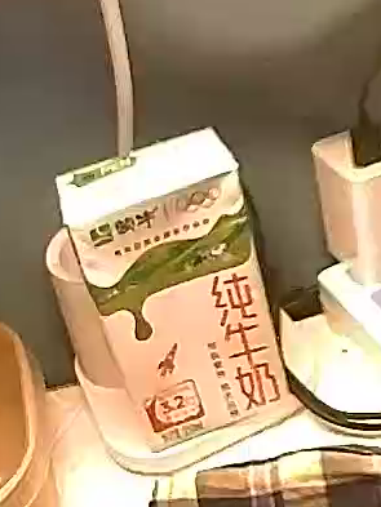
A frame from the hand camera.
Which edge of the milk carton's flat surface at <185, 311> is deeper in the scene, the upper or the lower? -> the lower edge
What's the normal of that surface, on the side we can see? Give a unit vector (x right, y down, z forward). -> x=0.21, y=0.44, z=-0.88
